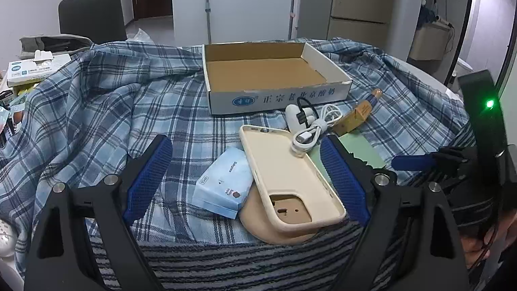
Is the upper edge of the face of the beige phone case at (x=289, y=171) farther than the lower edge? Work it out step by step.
Normal (right, down, forward): x=0.29, y=-0.78, z=-0.56
Result: yes
